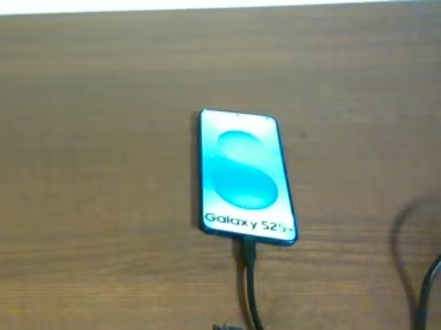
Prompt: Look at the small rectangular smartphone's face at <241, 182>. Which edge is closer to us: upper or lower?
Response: The lower edge.

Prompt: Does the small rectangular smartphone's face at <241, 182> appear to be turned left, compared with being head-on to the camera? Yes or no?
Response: No.

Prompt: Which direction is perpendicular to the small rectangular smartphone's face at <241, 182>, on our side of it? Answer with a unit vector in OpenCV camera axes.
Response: x=0.26, y=-0.68, z=-0.68

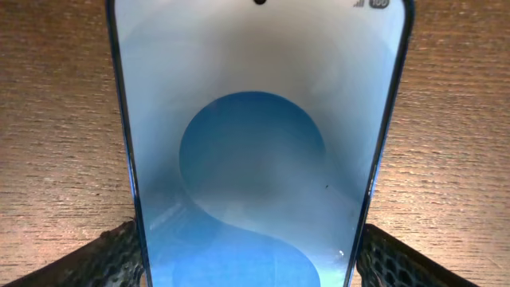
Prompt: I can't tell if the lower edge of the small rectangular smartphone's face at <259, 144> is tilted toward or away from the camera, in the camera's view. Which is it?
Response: Away from the camera.

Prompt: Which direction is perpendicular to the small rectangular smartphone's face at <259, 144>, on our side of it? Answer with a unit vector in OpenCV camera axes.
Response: x=0.01, y=0.34, z=-0.94

